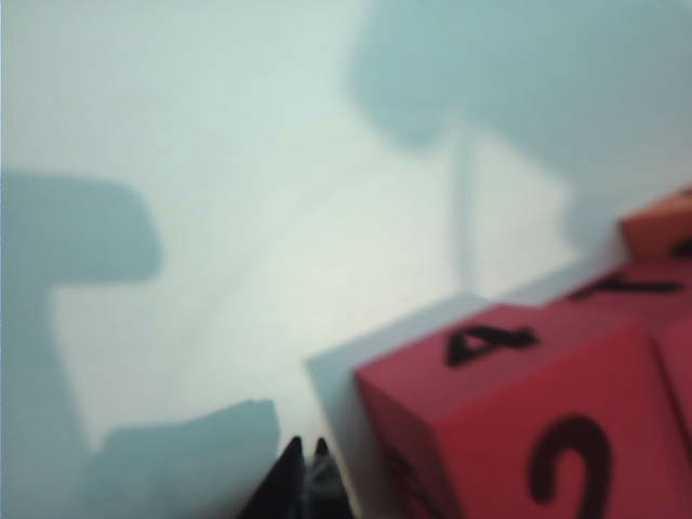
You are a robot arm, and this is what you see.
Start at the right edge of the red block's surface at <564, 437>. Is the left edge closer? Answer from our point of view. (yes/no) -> yes
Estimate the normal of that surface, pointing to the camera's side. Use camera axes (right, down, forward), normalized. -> [0.25, -0.03, -0.97]
